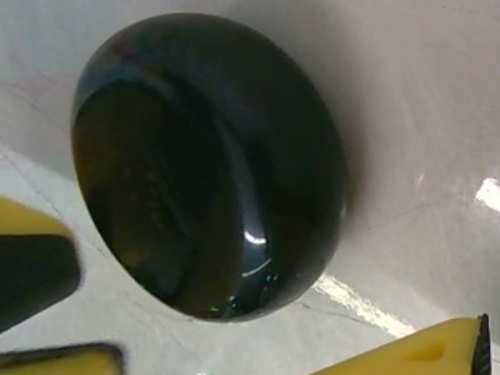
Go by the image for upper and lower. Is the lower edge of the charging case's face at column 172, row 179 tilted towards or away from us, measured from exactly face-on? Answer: away
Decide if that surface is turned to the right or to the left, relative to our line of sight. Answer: left
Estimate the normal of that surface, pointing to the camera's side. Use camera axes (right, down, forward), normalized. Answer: (-0.70, 0.33, -0.64)
